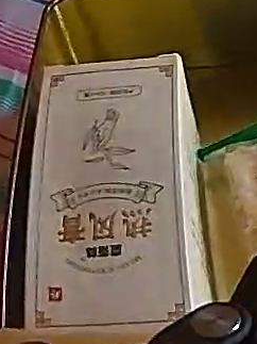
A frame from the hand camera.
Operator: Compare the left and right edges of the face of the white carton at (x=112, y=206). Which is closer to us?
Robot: the right edge
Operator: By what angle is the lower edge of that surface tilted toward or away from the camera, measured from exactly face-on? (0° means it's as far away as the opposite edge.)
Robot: toward the camera by 27°
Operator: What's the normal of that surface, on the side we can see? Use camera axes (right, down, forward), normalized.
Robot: x=-0.25, y=-0.49, z=-0.84
